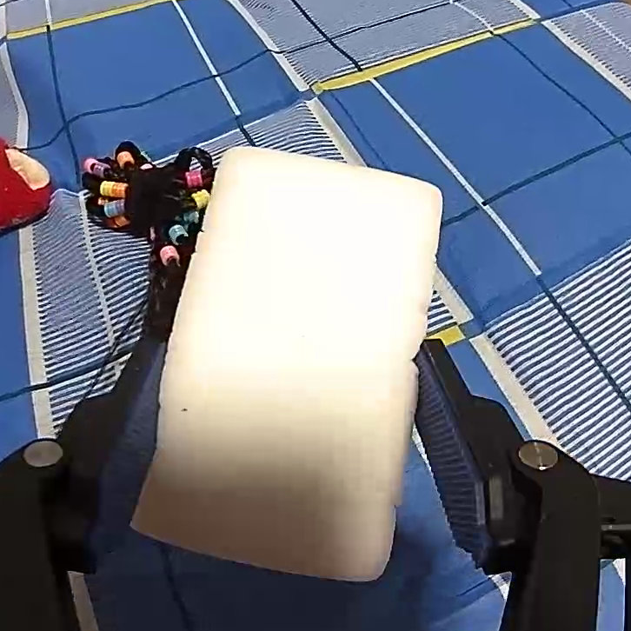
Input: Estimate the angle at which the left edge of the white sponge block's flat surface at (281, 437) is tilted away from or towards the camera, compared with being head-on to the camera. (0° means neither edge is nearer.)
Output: 6° away from the camera
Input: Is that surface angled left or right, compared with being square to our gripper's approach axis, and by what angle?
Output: 7° left
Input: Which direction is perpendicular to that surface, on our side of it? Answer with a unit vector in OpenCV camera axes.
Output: x=-0.05, y=-0.13, z=-0.99
